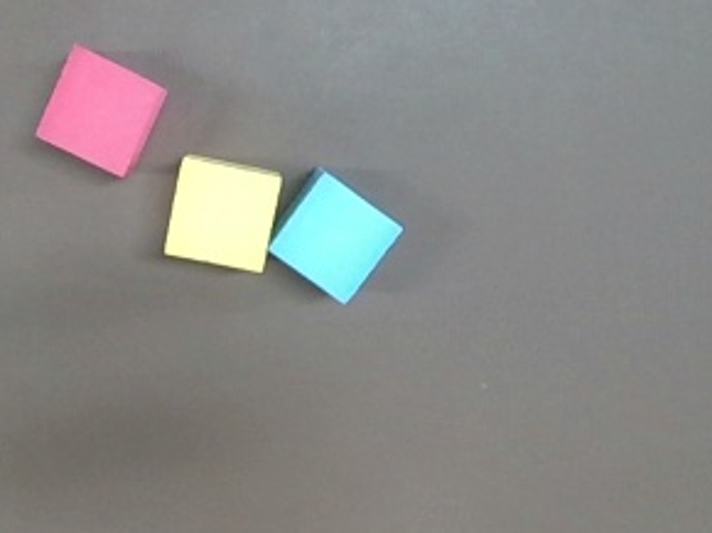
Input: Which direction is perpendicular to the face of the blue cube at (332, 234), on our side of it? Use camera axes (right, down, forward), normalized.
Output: (0.09, 0.15, -0.98)
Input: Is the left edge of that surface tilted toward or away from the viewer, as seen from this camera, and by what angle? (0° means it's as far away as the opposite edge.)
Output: 4° toward the viewer
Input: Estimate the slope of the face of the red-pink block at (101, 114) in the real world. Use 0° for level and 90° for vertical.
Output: 1°
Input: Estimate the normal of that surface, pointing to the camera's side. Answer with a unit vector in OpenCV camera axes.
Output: (0.10, 0.16, -0.98)
